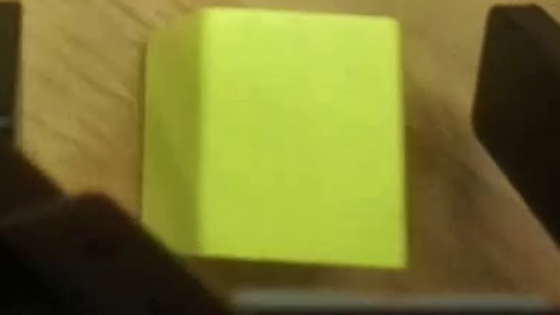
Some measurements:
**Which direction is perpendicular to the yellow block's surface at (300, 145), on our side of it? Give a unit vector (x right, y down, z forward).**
[0.21, -0.07, -0.98]

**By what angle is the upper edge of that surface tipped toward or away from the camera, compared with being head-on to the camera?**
Away from the camera by 5°

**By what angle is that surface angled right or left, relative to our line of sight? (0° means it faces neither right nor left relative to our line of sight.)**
Right by 13°

